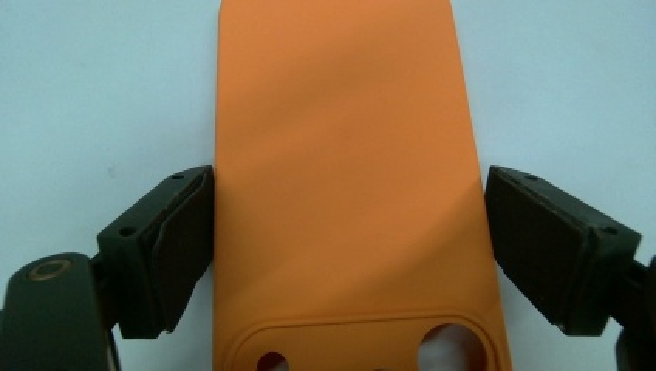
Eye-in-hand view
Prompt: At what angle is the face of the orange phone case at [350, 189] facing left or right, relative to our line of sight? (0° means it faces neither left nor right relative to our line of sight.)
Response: 4 degrees right

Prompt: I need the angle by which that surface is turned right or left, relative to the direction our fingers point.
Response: 0 degrees

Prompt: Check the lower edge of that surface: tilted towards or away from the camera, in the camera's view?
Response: towards

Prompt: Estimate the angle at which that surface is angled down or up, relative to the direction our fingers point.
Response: 32 degrees up

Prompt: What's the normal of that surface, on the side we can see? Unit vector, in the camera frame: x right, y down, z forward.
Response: x=0.00, y=-0.24, z=-0.97

